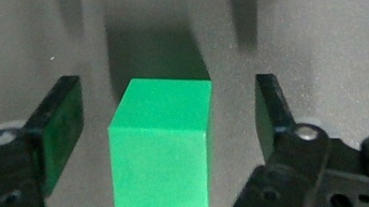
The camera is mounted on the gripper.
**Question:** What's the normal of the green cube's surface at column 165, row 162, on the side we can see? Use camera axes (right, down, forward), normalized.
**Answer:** x=-0.09, y=0.42, z=-0.90

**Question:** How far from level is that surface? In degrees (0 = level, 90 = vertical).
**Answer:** 8 degrees.

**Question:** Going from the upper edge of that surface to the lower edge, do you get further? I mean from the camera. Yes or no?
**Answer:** Yes.

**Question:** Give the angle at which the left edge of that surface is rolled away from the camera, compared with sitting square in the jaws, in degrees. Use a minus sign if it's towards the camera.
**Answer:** 4

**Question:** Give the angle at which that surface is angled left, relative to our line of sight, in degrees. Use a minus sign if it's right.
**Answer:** 9

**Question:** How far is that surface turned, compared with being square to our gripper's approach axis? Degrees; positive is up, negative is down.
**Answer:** 0

